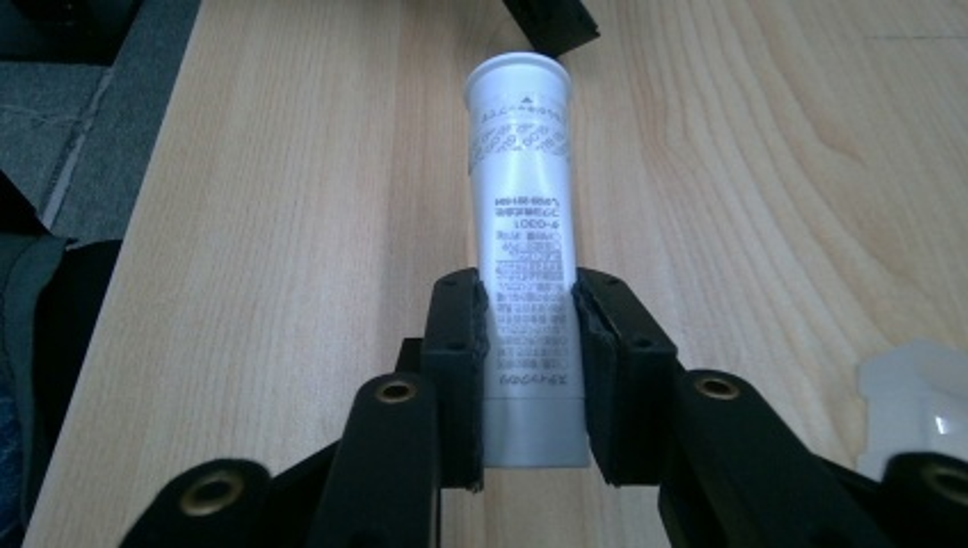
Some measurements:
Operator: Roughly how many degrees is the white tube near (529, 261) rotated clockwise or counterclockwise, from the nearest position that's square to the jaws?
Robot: 2 degrees counterclockwise
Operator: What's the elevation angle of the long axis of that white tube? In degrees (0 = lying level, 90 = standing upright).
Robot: 12 degrees
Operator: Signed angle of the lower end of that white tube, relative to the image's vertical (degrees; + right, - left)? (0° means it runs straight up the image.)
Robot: 3
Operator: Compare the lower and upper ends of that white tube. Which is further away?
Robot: upper
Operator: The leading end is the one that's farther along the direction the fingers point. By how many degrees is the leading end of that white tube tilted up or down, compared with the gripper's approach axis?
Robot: 58 degrees up
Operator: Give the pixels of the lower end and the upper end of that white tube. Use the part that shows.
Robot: (540, 467) and (518, 53)
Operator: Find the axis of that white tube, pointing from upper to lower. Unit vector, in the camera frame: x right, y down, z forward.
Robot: x=0.03, y=0.97, z=-0.24
